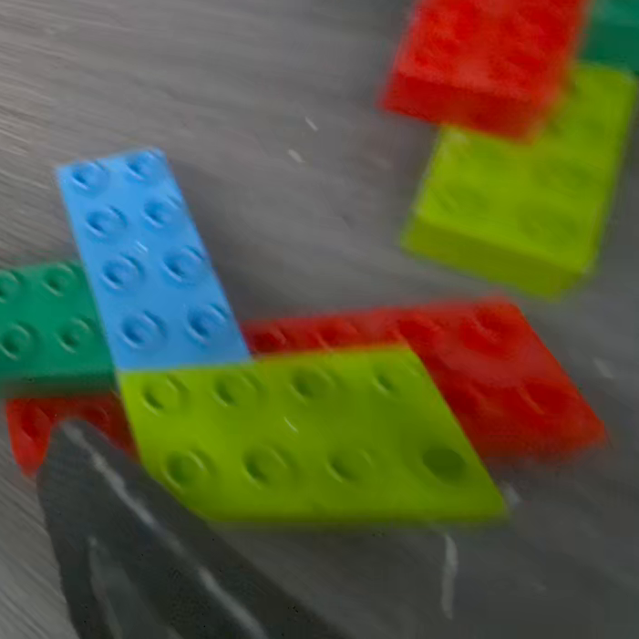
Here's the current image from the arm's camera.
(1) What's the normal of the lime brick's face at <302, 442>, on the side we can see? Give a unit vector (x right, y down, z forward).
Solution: (0.27, -0.35, -0.90)
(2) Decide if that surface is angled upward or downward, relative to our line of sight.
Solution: upward
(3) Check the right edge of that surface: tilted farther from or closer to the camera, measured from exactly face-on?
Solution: farther from the camera
